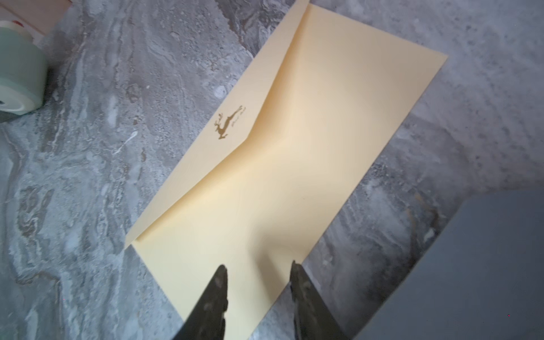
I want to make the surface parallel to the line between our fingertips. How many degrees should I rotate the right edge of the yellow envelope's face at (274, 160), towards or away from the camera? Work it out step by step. Normal (right, down, forward): (-0.20, -0.21, -0.96)
Line between the fingertips: (1.00, 0.01, 0.05)
Result: Turn it away from the camera by 14°
